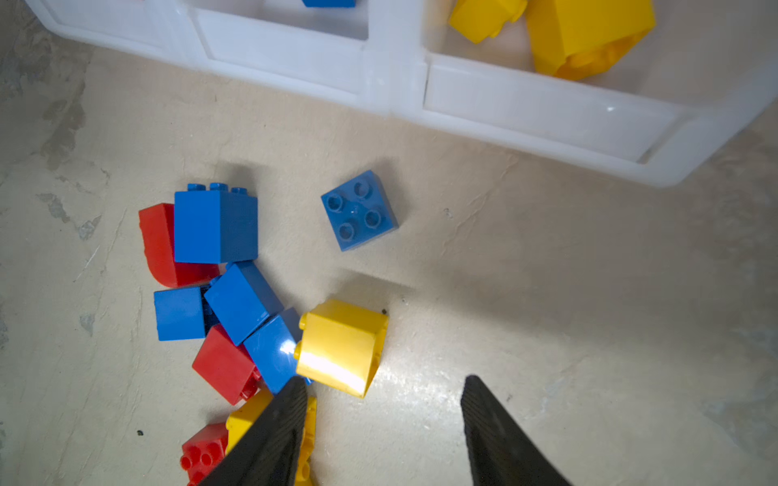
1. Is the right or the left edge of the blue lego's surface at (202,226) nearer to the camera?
Right.
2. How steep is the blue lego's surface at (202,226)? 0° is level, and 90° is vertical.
2°.
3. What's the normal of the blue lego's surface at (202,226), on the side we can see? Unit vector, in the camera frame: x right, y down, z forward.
(-0.19, 0.05, -0.98)
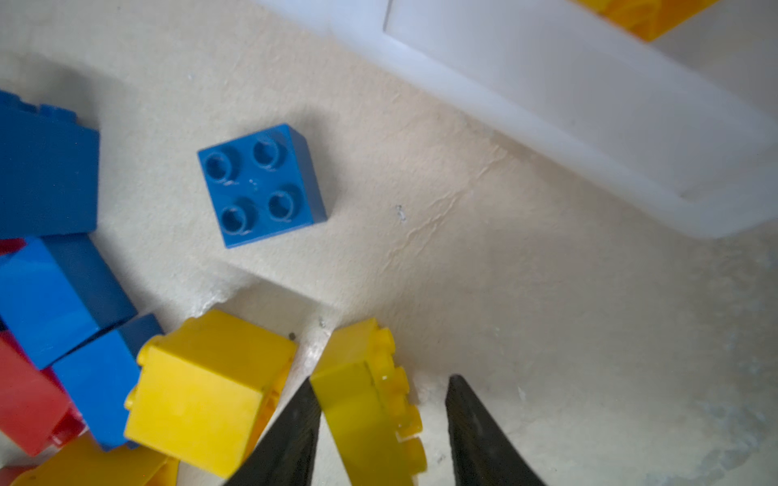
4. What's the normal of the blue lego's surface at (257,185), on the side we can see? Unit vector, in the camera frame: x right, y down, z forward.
(-0.04, 0.13, -0.99)
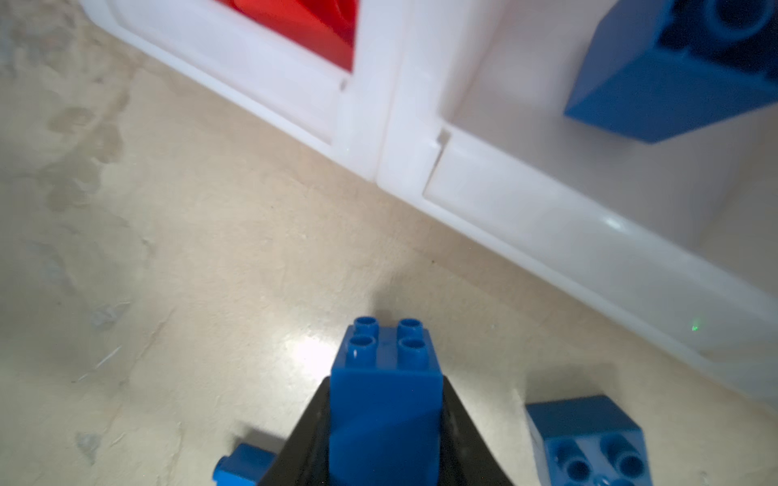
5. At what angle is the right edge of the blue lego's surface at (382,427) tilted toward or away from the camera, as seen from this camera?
2° toward.
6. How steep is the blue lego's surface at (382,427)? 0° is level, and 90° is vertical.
8°.
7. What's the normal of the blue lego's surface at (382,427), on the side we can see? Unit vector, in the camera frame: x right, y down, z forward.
(-0.01, 0.01, -1.00)
